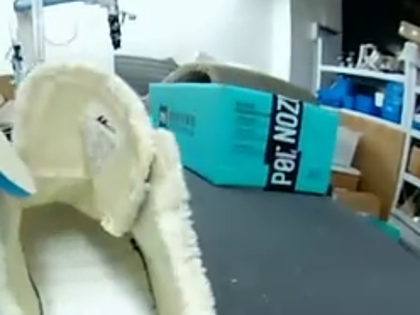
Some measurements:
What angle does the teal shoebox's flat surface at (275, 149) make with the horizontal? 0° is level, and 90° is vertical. 89°
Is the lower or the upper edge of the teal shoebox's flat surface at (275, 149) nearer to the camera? the upper edge
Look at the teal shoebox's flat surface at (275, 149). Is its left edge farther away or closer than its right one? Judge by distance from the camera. closer
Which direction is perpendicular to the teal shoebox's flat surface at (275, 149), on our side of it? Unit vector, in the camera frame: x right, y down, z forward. [0.42, 0.20, -0.88]
